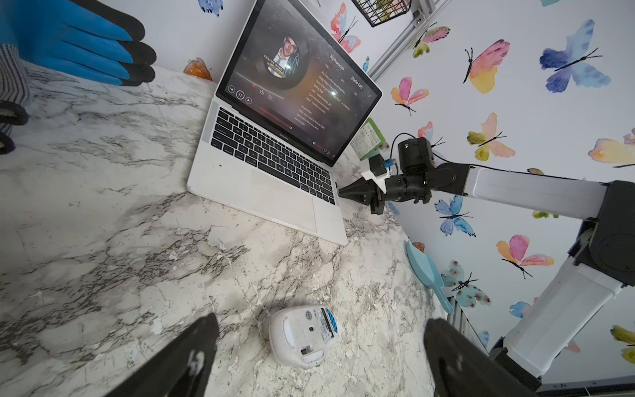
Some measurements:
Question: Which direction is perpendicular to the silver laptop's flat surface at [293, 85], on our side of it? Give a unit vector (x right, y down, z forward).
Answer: [0.34, 0.60, -0.72]

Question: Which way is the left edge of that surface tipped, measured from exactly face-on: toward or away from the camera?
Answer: toward the camera

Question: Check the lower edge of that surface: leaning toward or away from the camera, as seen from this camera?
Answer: away from the camera

